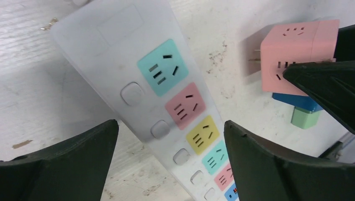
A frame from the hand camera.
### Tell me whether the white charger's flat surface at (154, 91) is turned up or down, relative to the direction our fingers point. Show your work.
Normal (right, down, forward): x=0.50, y=0.30, z=-0.81
Fingers: x=0.01, y=-0.77, z=0.64
Result: Up

